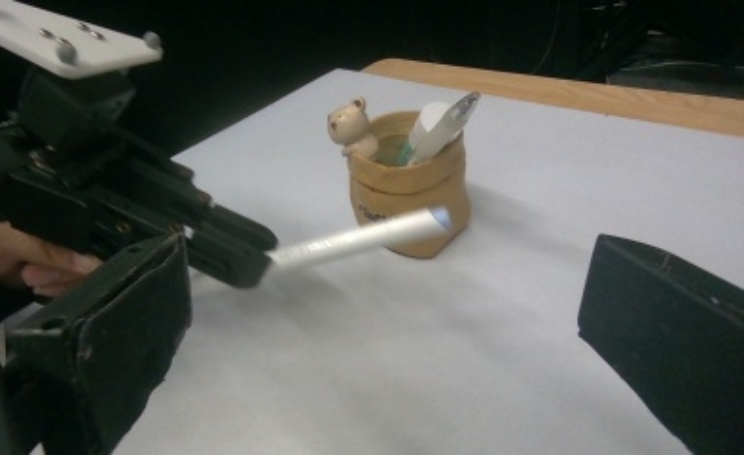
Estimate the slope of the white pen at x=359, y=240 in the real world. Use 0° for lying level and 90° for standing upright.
7°.
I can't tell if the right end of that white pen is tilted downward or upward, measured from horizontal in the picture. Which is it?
Up.
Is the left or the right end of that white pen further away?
Left.
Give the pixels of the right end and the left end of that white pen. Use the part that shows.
x=450, y=217 and x=270, y=263
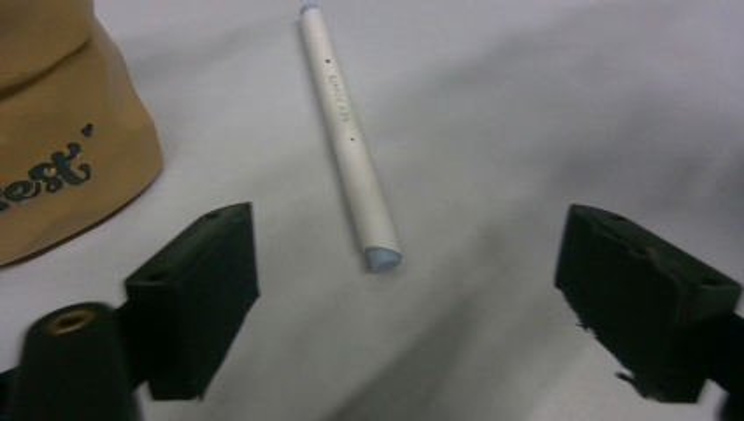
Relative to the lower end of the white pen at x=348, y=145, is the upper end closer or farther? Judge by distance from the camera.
Farther.
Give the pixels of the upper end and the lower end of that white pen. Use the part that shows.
x=306, y=4 and x=386, y=270
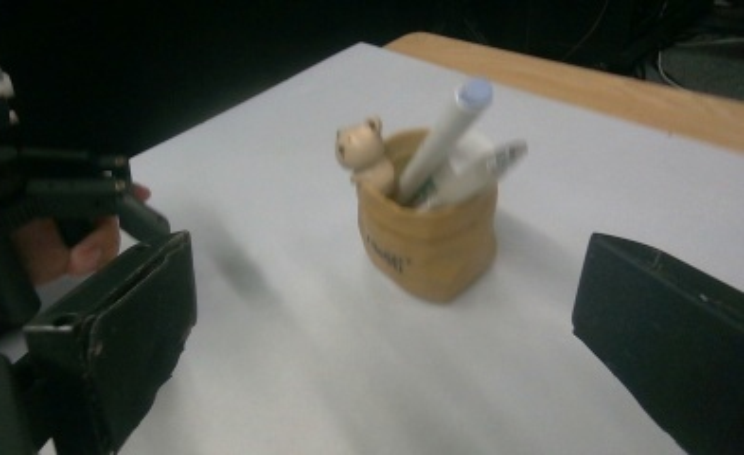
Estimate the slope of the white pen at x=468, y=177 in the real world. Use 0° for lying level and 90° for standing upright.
43°.
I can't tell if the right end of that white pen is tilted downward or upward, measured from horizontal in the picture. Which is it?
Up.
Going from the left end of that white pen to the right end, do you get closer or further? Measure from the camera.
Closer.
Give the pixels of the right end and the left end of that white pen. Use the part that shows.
x=527, y=149 and x=413, y=203
